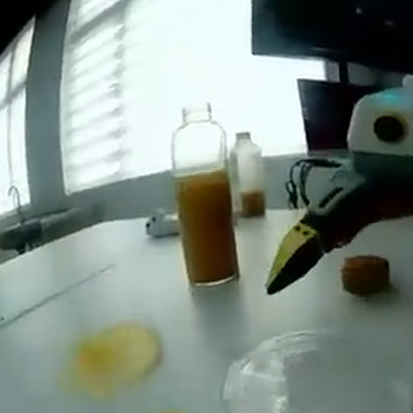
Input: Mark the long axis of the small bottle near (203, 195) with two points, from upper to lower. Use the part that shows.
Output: (196, 106) and (216, 284)
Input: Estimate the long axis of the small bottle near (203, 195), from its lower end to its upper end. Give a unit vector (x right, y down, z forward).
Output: [-0.14, -0.99, -0.04]
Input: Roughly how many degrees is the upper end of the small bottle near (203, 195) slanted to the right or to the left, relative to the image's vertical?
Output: 6 deg left.
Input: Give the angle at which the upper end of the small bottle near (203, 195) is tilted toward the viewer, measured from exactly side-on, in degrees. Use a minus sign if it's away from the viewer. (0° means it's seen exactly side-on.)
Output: 0
